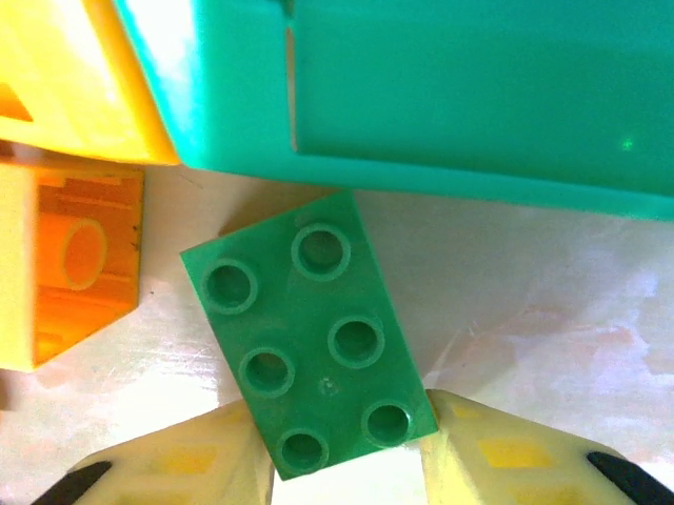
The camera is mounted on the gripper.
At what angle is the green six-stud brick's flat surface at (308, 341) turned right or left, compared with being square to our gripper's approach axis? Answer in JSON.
{"direction": "right", "degrees": 1}
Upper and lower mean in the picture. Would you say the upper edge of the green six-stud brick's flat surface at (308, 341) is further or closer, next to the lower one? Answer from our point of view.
Closer.
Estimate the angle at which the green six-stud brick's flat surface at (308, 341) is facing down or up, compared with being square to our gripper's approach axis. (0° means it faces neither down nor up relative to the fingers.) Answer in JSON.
{"direction": "up", "degrees": 18}
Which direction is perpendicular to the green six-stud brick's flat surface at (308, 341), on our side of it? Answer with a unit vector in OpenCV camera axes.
(0.00, 0.12, -0.99)
